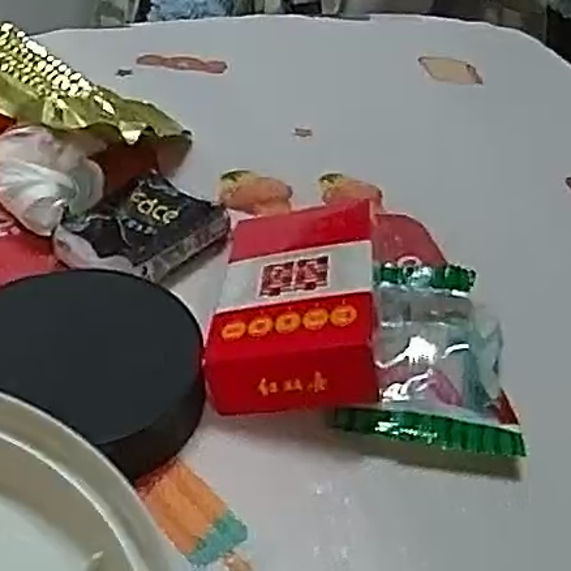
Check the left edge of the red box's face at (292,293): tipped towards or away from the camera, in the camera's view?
Away.

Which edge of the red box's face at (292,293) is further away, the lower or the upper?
Upper.

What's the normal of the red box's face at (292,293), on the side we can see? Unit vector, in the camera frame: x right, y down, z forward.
x=-0.24, y=-0.81, z=-0.54

